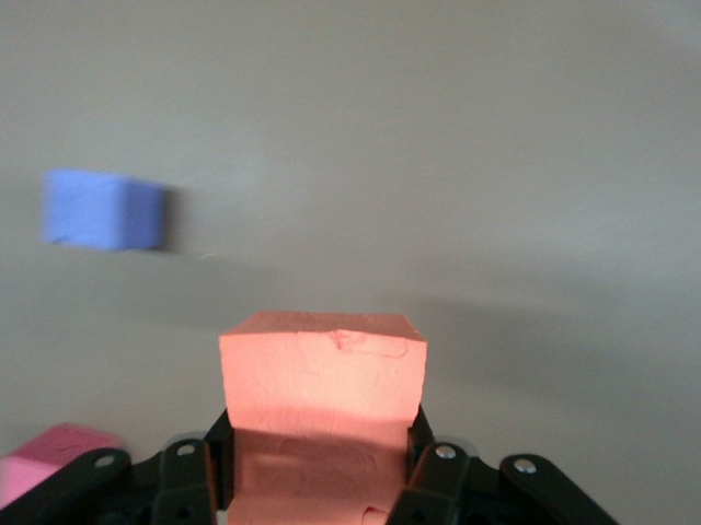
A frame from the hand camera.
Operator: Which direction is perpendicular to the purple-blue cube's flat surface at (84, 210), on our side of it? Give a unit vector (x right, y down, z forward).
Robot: [-0.08, 0.11, -0.99]
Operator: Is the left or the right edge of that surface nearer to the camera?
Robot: right
